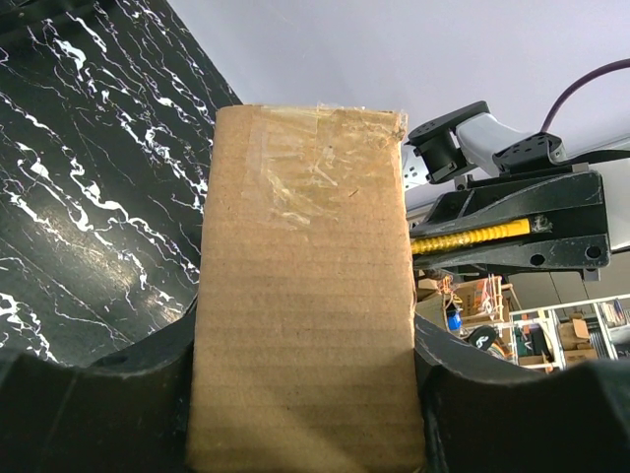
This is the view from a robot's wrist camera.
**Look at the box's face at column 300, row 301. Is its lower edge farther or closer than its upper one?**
closer

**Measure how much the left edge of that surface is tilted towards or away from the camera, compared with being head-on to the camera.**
towards by 2 deg

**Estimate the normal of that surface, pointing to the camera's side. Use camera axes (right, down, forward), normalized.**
(0.07, -0.30, -0.95)

